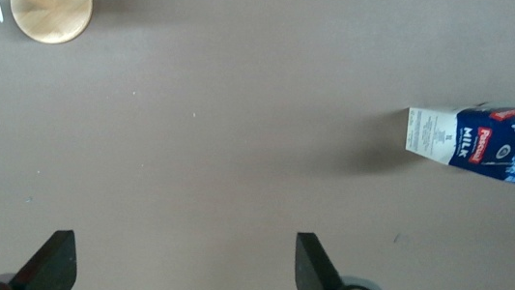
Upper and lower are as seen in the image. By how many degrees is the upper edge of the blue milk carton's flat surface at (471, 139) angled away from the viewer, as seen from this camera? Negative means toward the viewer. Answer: 8
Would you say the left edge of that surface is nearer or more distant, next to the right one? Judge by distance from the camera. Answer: More distant.
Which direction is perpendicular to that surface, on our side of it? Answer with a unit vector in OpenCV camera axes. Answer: (-0.95, -0.11, -0.29)
